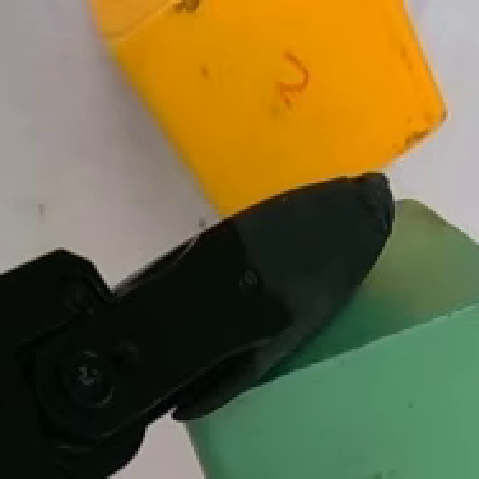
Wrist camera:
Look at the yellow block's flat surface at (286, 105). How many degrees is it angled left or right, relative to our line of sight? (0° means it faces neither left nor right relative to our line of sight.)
right by 17°
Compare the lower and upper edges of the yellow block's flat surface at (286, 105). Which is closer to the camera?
the upper edge
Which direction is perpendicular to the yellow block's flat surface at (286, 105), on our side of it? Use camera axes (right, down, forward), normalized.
[0.24, 0.44, -0.86]
